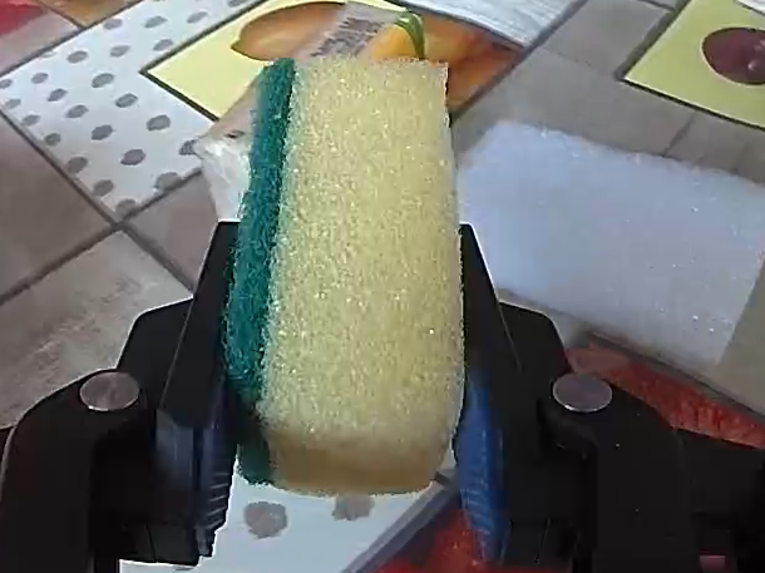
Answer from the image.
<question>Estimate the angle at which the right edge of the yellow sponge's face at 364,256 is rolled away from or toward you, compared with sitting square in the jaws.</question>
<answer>4 deg away from me</answer>
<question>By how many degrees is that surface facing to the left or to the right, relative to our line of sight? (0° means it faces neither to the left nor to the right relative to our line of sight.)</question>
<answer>7 deg to the right</answer>
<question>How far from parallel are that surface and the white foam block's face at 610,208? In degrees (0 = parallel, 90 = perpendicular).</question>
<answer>19 deg</answer>
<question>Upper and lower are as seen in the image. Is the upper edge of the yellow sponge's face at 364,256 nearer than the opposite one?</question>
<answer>No</answer>
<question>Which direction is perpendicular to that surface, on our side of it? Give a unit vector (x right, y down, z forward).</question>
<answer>[0.13, -0.44, -0.89]</answer>
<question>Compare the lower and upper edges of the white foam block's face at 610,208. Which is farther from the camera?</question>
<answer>The upper edge</answer>
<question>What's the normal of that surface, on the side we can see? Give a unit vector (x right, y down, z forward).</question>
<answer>[-0.13, -0.62, -0.78]</answer>
